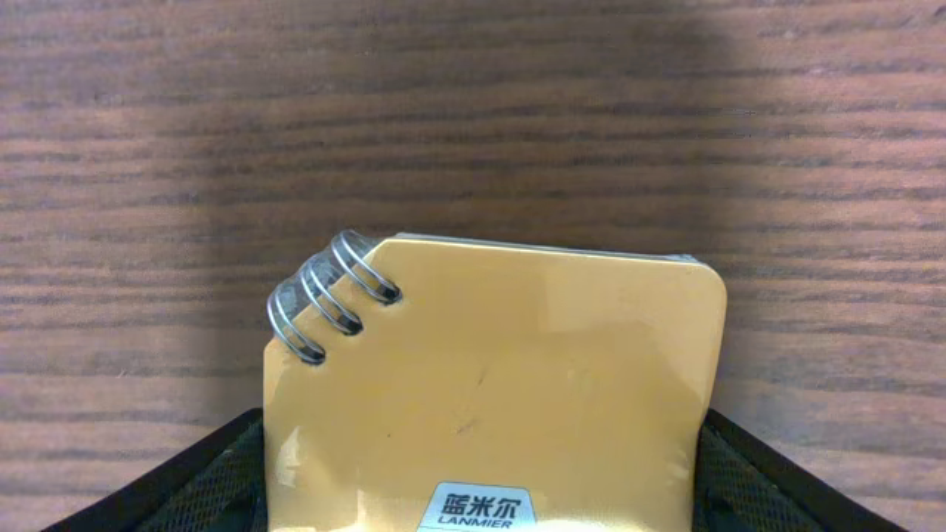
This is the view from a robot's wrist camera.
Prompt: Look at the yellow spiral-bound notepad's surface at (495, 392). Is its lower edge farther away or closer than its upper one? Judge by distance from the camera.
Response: farther away

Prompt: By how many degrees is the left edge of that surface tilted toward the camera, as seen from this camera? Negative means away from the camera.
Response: 4

